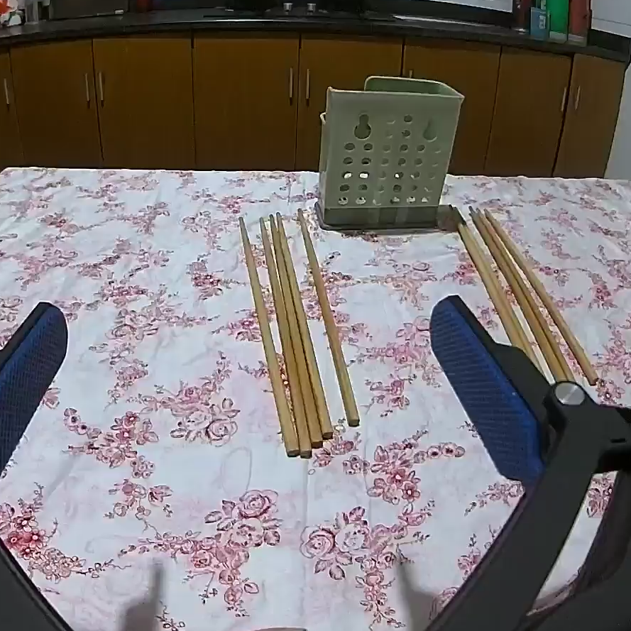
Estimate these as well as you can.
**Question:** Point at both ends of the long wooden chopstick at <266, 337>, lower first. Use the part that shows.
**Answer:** <293, 456> and <240, 216>

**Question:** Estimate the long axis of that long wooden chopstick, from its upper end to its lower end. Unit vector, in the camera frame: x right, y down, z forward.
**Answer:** [0.24, 0.67, -0.70]

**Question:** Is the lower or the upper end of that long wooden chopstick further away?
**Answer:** the upper end

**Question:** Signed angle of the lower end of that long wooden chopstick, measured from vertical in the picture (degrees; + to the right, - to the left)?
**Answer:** 12

